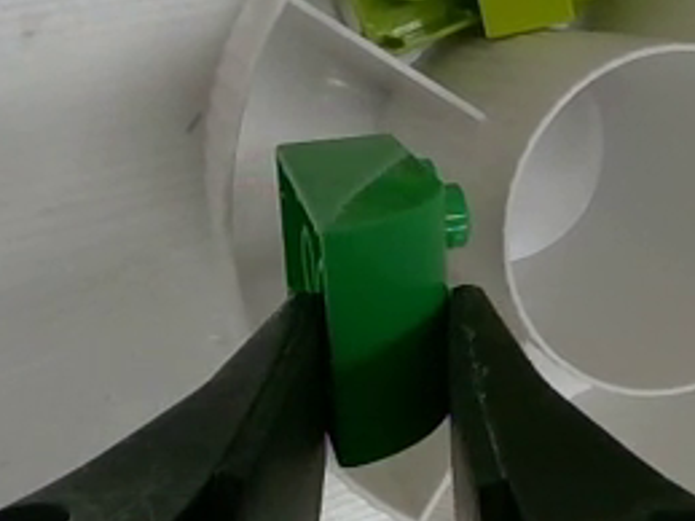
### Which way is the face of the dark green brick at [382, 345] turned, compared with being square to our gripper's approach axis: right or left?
right

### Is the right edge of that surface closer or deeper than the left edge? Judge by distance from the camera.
deeper

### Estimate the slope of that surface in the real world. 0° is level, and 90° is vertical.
5°

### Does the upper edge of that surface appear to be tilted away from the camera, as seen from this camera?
no

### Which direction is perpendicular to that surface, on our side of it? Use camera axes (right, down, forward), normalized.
x=0.25, y=0.30, z=-0.92

